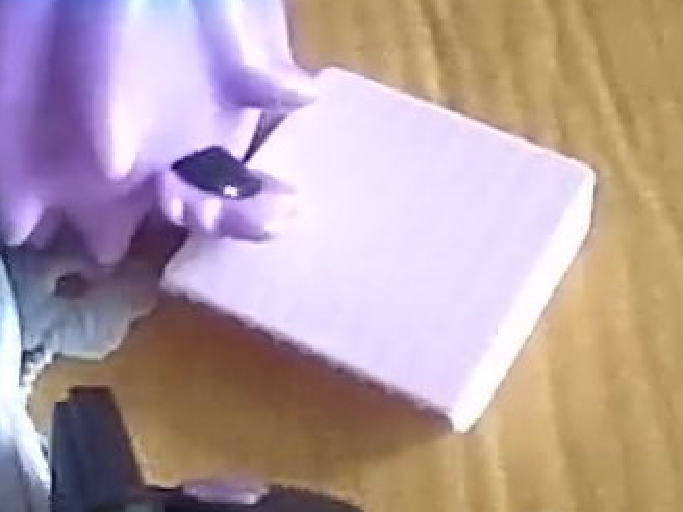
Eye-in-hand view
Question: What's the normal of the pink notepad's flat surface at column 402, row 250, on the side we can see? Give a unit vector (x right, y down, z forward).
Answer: x=0.02, y=-0.56, z=-0.83

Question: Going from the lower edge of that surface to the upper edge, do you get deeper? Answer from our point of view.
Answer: yep

